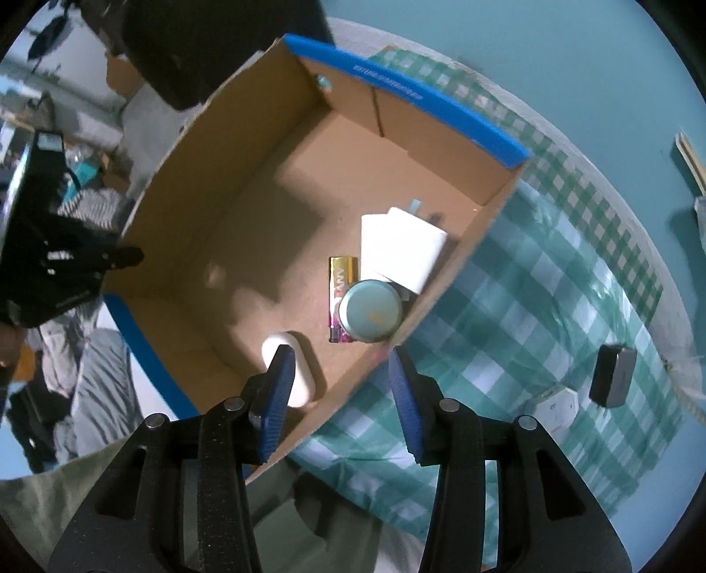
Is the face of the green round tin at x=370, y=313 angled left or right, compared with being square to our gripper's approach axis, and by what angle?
left by 1°
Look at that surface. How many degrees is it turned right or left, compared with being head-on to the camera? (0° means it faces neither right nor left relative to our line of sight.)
right by 5°
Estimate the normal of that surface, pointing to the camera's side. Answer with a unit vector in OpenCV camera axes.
(0.02, -0.02, -1.00)
